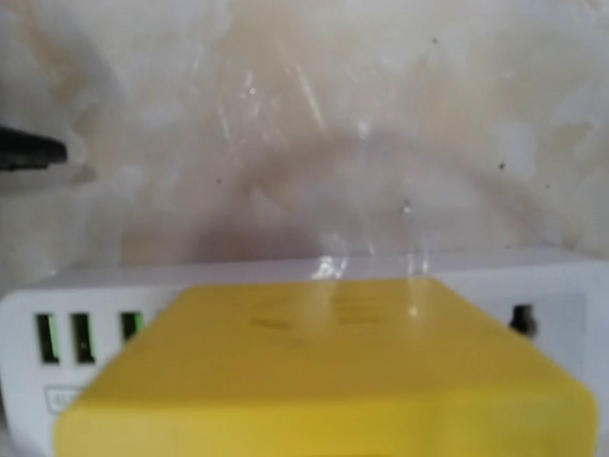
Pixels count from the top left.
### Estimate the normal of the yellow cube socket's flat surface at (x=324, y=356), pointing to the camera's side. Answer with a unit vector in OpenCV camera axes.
(-0.03, -1.00, -0.09)

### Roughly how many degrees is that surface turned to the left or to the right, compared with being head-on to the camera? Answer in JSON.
{"direction": "left", "degrees": 4}

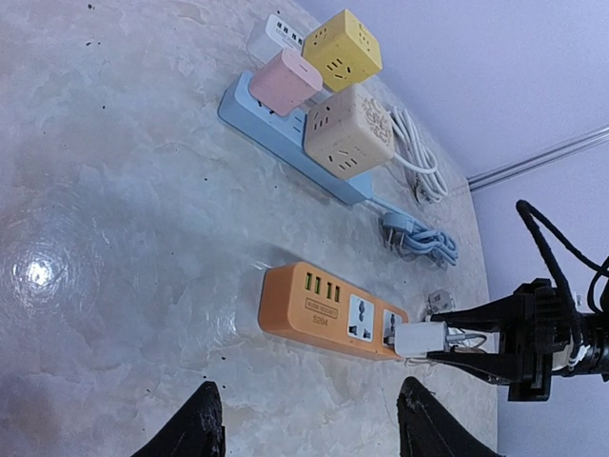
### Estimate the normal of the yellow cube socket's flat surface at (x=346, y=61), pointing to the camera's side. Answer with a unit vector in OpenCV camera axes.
(-0.08, 0.88, -0.47)

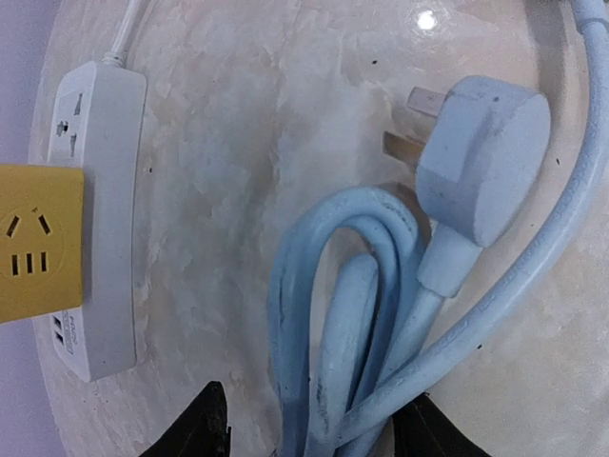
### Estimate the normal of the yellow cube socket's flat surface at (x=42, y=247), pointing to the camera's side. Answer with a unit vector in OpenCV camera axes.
(0.90, 0.17, -0.40)

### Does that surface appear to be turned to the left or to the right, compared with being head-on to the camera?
right

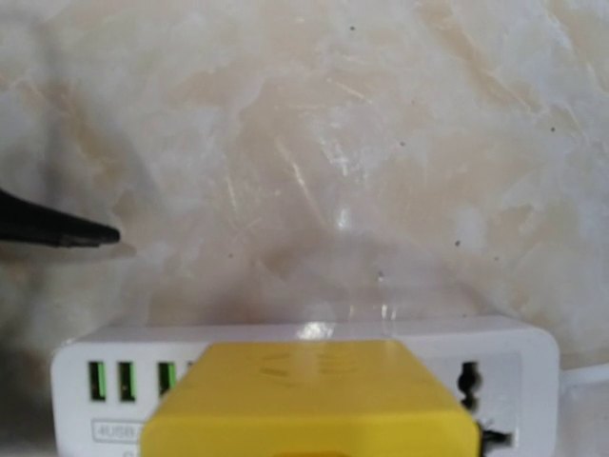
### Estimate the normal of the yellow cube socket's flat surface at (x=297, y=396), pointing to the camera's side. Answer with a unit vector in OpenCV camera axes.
(0.00, -1.00, 0.01)

